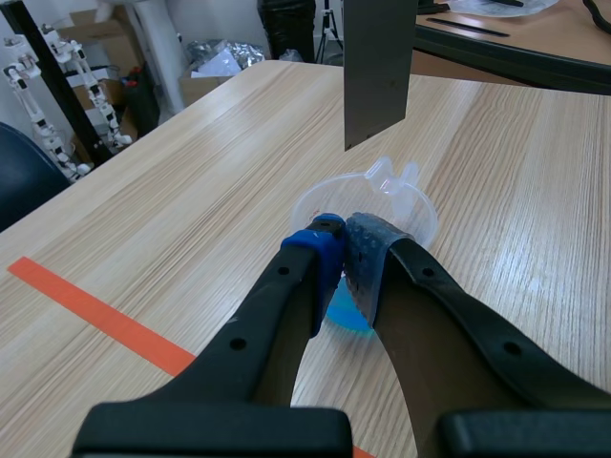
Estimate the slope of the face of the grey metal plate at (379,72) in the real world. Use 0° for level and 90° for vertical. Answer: 90°
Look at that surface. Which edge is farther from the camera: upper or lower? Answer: lower
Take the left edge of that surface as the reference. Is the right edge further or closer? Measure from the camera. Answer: further
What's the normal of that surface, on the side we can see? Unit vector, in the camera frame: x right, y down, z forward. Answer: [0.50, 0.55, -0.67]
